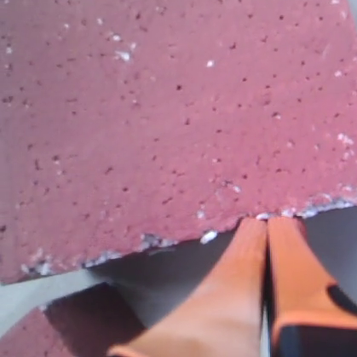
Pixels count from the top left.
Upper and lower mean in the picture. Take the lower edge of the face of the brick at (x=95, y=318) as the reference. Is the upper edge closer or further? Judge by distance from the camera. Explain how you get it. Normal (right, down, forward): x=0.76, y=-0.63, z=-0.14
Result: further
